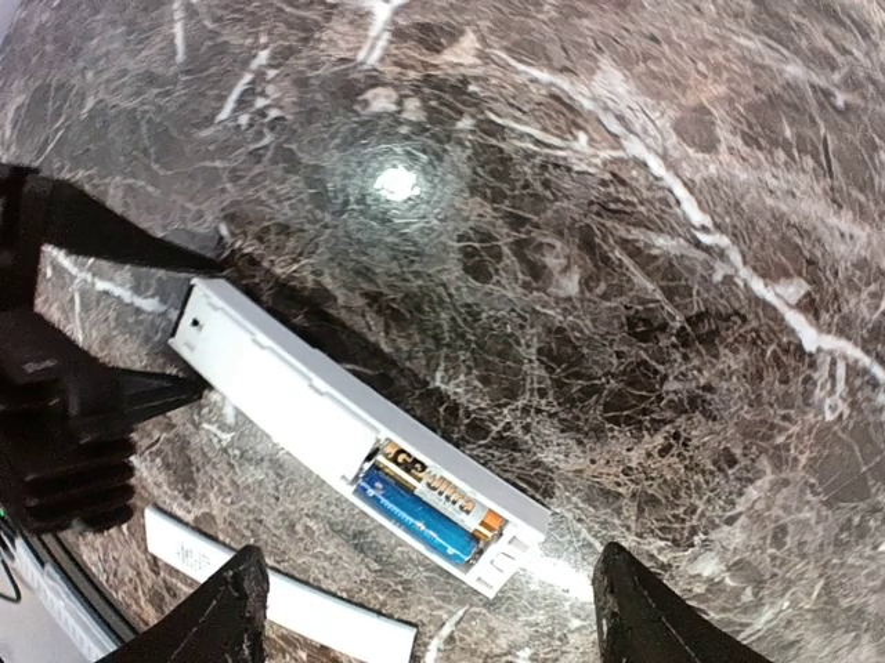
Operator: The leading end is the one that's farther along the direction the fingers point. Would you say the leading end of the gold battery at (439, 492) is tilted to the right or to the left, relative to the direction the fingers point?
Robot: to the left
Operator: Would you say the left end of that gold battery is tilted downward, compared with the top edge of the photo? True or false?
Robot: false
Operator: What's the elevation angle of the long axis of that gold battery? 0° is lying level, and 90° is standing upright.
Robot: 1°
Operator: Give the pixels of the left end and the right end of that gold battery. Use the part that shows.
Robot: (380, 449) and (498, 533)
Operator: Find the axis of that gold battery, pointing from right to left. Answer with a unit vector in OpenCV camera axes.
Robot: [-0.81, -0.54, 0.23]
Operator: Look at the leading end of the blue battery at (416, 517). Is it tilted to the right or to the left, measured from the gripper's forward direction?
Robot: to the left
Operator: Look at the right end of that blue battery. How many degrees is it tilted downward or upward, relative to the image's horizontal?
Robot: 34° downward
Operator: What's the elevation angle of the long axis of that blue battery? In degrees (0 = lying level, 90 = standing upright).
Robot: 0°
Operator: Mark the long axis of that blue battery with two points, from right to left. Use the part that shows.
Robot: (473, 554) and (360, 478)
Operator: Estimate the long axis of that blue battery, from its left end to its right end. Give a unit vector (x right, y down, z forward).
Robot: [0.83, 0.52, -0.21]
